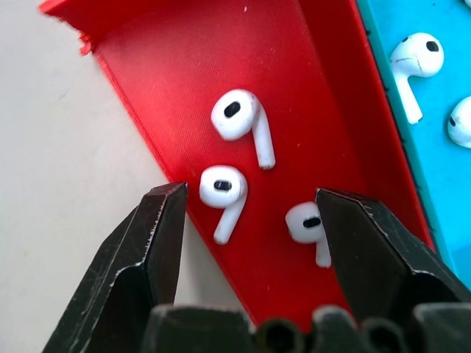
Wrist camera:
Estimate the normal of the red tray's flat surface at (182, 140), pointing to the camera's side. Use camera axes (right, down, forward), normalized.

[0.06, 0.15, -0.99]

